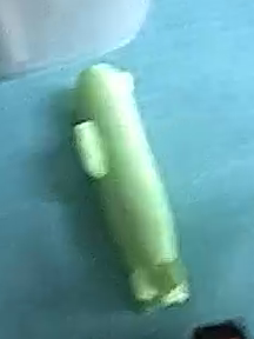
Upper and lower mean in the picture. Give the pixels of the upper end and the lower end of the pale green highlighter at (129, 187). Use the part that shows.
(91, 67) and (168, 307)

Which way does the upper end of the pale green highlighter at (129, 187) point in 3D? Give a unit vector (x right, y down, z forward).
[-0.26, -0.81, 0.53]

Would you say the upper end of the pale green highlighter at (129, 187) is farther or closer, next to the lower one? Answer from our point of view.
Farther.

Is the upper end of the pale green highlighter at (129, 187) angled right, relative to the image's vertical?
No.

